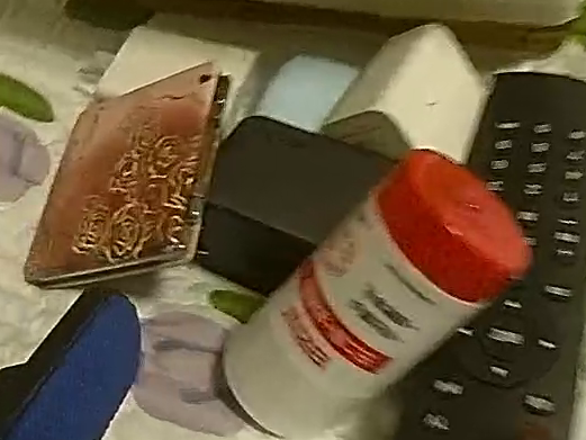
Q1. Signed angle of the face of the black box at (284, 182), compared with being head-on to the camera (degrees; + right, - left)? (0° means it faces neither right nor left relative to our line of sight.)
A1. -5

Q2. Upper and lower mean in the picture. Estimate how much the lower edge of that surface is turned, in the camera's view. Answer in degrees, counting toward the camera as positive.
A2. 38

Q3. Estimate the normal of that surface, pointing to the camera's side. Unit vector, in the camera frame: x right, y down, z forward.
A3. (-0.06, -0.57, -0.82)

